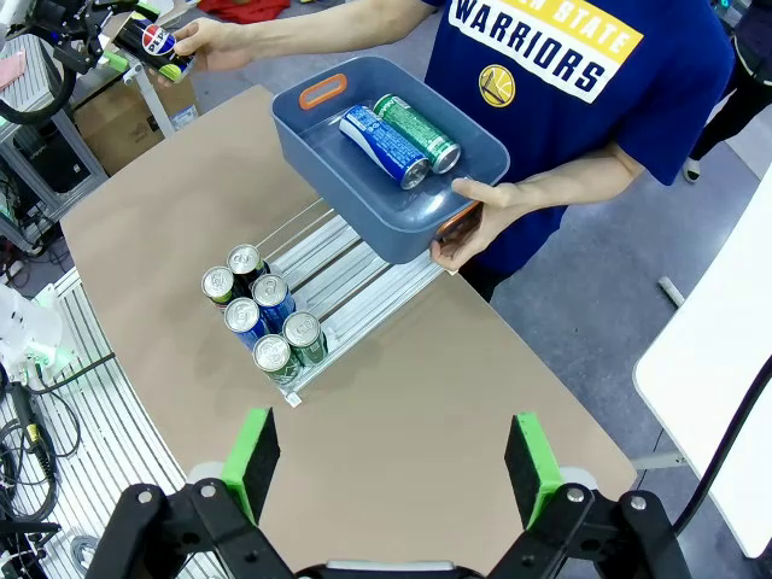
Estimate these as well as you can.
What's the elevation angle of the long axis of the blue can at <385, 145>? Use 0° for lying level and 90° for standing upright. 1°
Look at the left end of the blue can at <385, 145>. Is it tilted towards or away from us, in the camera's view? away
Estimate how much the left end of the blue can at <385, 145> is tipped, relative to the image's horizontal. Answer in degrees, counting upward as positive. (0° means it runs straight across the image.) 38
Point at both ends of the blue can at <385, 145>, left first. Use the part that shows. <345, 114> and <424, 177>
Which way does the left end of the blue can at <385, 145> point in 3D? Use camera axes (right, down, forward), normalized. x=-0.68, y=-0.68, z=0.27
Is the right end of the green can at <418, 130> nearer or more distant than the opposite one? nearer
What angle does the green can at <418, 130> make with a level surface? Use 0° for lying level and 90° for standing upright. 2°
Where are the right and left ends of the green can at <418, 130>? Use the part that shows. <455, 164> and <380, 98>
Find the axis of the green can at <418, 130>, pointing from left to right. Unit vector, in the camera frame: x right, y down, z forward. x=0.65, y=0.73, z=-0.24
